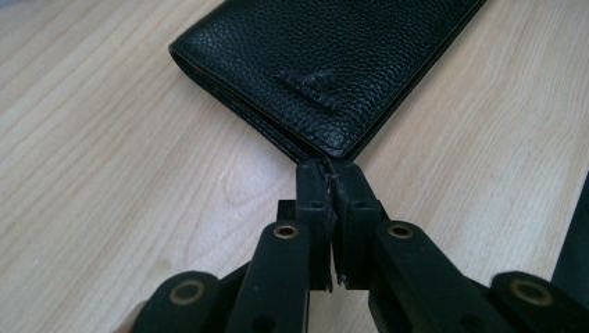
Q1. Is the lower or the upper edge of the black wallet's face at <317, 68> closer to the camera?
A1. Lower.

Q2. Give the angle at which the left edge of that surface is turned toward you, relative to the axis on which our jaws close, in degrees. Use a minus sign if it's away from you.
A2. 2

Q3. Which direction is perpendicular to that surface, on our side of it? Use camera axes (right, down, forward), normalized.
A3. [0.04, -0.32, -0.95]

